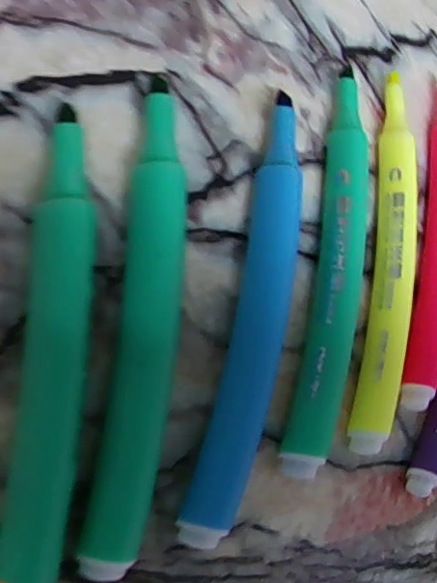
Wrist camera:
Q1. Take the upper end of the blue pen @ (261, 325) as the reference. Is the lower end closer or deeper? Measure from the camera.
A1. Closer

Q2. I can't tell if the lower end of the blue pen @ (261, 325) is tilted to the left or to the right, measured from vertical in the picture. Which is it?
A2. Left

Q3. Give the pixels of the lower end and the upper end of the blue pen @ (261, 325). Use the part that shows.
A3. (195, 547) and (285, 93)

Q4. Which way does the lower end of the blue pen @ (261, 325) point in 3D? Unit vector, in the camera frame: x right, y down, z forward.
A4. (-0.18, 0.95, -0.25)

